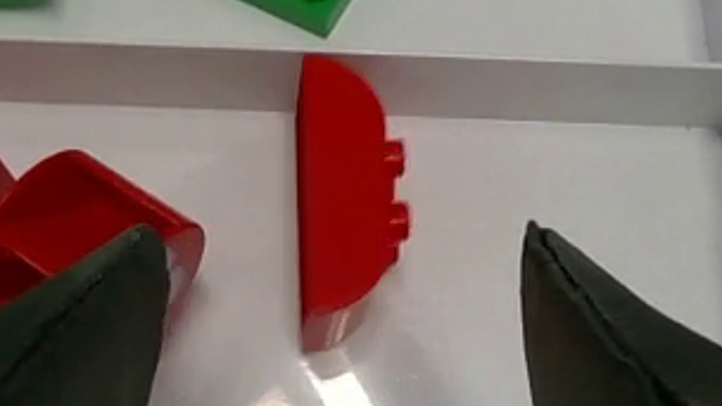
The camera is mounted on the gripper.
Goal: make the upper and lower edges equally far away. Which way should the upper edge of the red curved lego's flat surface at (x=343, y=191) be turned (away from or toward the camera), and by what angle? Turn it toward the camera by 25 degrees.
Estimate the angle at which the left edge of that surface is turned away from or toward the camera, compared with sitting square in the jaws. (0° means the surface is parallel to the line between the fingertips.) Toward by 9 degrees.
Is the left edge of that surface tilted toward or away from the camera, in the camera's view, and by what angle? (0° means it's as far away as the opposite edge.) Toward by 8 degrees.
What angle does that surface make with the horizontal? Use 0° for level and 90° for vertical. 7 degrees.
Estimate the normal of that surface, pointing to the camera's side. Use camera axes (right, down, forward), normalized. [0.14, -0.40, -0.90]
